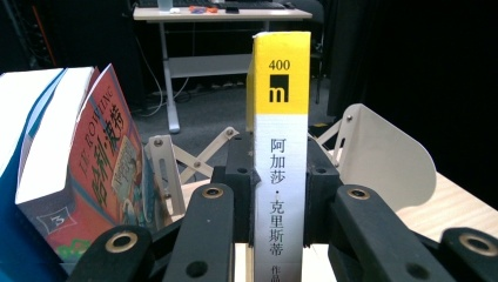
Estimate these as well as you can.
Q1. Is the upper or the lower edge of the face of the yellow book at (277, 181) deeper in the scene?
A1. lower

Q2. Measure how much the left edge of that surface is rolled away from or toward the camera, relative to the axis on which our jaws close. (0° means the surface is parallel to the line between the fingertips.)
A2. 1 deg toward

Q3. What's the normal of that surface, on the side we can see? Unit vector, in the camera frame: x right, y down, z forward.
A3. x=0.01, y=0.14, z=-0.99

